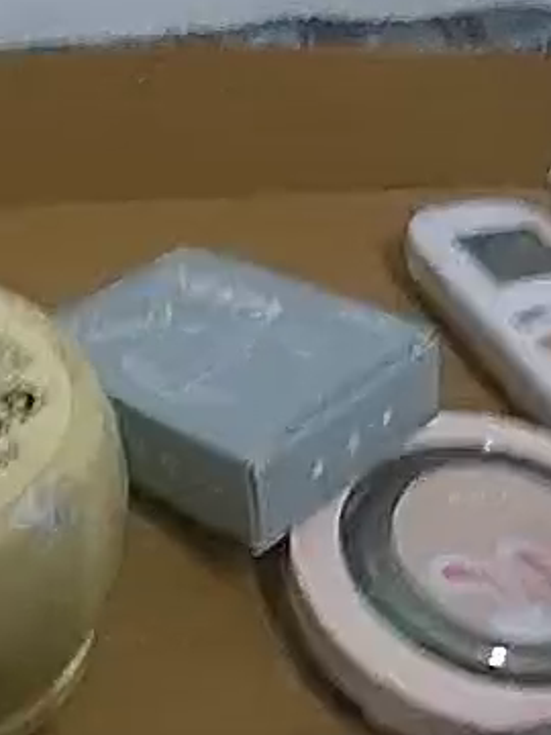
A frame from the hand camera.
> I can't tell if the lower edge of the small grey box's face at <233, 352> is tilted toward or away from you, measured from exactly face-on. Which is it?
Toward.
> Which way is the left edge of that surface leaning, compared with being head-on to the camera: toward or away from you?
Away.
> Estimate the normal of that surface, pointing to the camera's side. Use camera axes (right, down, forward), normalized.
[-0.09, -0.83, -0.54]
